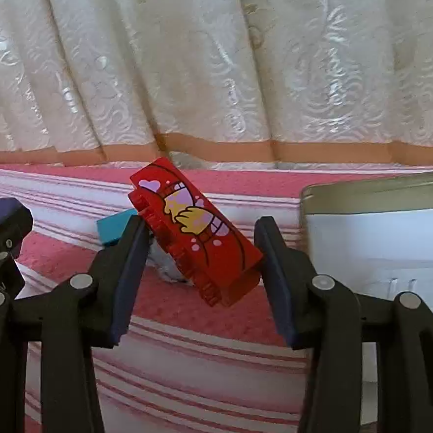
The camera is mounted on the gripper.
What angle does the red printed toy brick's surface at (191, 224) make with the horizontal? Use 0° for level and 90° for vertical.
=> 19 degrees
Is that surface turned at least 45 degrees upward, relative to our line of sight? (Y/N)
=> N
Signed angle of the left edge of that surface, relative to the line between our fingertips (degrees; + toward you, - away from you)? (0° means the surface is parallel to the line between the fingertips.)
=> -3
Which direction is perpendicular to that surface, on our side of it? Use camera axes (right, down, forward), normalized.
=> [-0.01, -0.54, -0.84]
